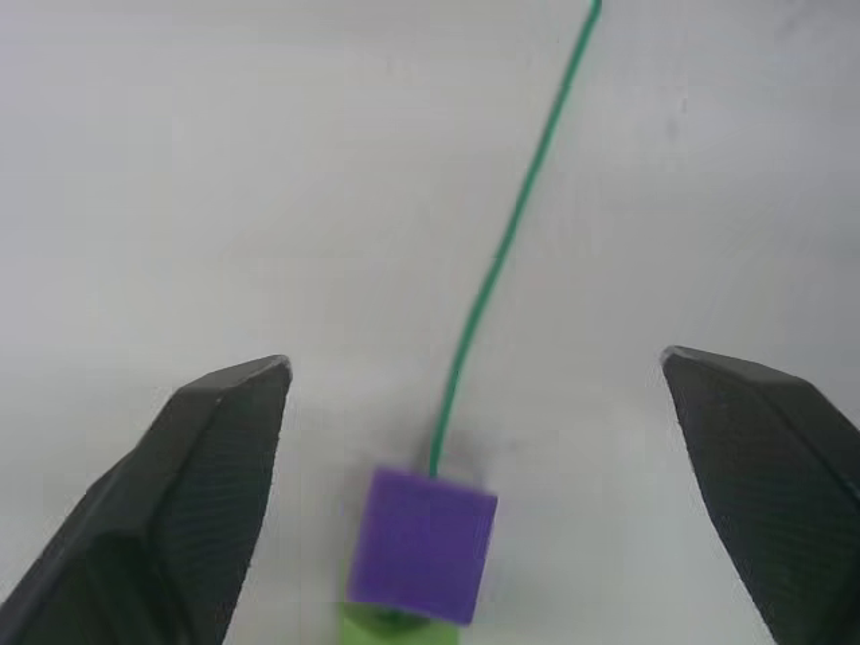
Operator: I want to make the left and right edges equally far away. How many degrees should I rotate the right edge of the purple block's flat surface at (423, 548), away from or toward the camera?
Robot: Turn it 3° away from the camera.
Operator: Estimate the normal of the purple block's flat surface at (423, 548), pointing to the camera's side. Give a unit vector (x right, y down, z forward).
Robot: (-0.05, -0.32, -0.95)
